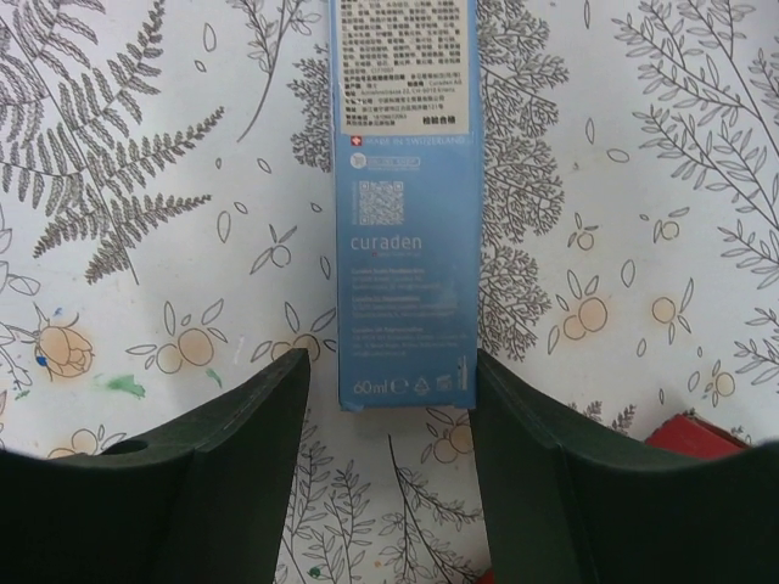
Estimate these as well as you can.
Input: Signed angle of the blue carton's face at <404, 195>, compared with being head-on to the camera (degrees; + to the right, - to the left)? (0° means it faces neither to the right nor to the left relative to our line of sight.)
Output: -1
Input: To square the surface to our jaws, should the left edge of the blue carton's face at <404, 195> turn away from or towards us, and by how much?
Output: Turn it 2 degrees towards us
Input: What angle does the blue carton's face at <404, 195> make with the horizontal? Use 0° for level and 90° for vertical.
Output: 5 degrees
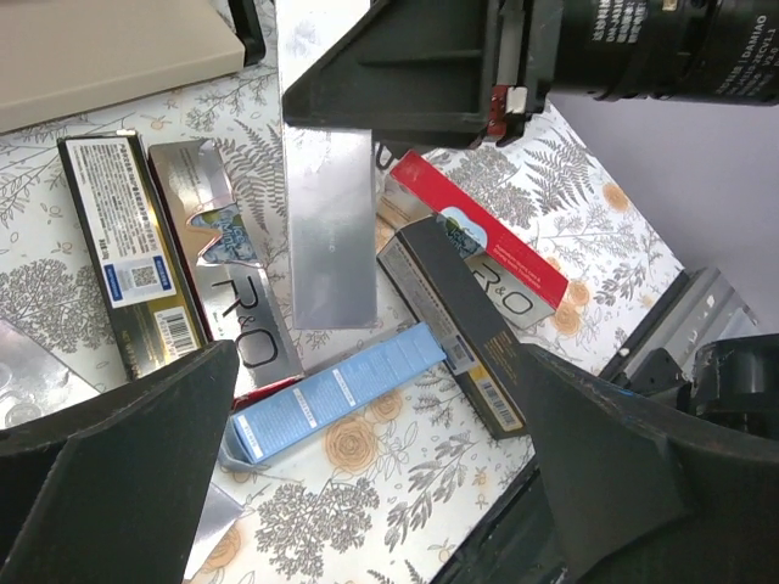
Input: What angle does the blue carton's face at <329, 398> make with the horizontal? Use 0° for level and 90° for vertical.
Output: 0 degrees
